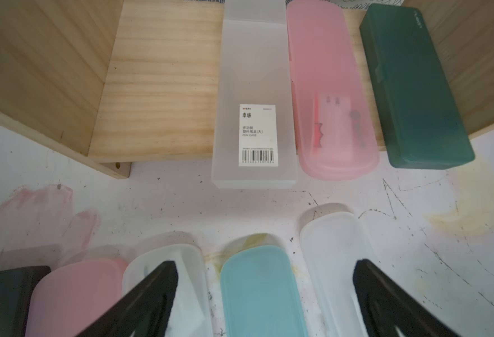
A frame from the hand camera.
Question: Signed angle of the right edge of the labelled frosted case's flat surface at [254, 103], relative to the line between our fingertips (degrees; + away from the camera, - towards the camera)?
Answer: 5

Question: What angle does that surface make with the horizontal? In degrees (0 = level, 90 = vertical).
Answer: 1 degree

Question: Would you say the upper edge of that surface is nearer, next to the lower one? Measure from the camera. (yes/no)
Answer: No

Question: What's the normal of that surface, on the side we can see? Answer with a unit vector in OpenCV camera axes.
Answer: (-0.02, -0.32, -0.95)

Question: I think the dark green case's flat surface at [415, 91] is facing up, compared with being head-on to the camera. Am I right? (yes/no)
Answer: Yes

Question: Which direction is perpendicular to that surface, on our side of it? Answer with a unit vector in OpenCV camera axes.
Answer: (-0.04, -0.30, -0.95)

